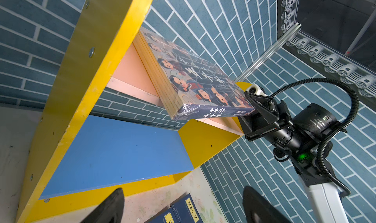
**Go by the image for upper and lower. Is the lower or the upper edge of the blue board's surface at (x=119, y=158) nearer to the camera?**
Lower.

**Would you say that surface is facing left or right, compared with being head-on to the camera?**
Right.

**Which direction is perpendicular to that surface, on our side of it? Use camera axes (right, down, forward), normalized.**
(0.69, -0.63, -0.35)

